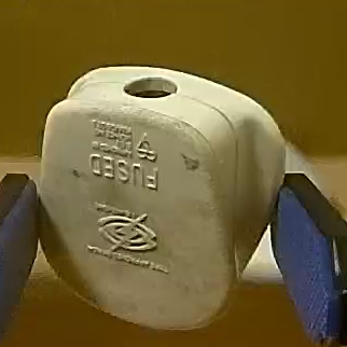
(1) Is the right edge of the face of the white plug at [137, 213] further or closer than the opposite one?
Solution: Closer
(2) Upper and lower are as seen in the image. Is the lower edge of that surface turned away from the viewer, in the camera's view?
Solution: Yes
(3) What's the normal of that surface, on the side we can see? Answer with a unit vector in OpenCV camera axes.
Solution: [-0.37, 0.41, -0.83]
